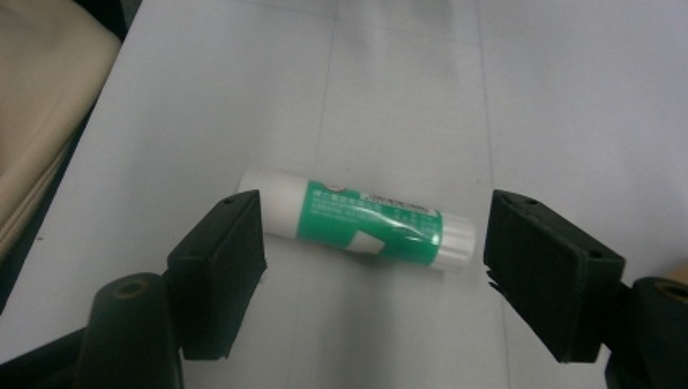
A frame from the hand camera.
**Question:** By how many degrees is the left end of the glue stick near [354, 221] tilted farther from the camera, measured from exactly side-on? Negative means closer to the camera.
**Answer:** -6

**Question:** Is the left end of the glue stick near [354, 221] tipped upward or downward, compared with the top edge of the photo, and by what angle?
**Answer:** 13 deg up

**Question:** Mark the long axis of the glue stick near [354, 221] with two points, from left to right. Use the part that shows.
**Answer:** [237, 193] and [473, 250]

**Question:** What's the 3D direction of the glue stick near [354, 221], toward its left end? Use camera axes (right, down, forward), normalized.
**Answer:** x=-0.97, y=-0.24, z=-0.05

